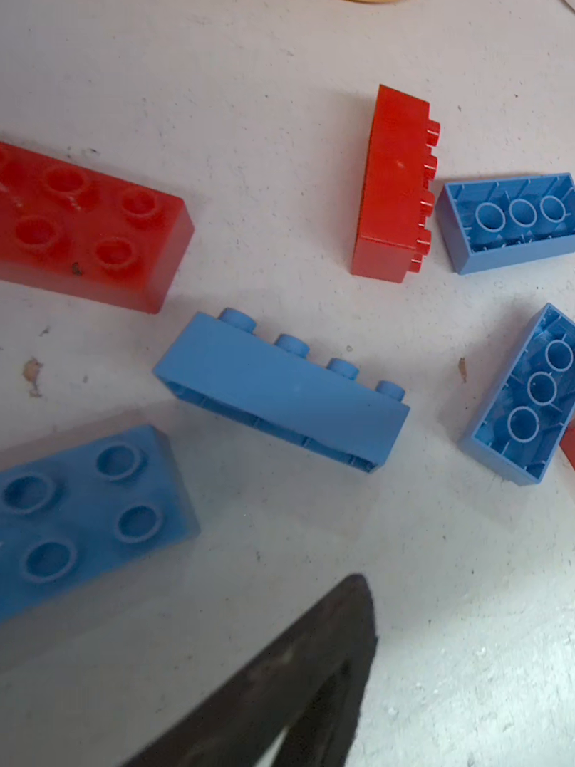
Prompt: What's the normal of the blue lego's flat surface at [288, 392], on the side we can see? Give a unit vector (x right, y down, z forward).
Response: [-0.03, -0.19, -0.98]

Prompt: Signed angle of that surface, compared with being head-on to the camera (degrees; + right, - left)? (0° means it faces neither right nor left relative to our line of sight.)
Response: -2

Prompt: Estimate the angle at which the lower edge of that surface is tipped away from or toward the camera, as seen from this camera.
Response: 10° toward the camera.

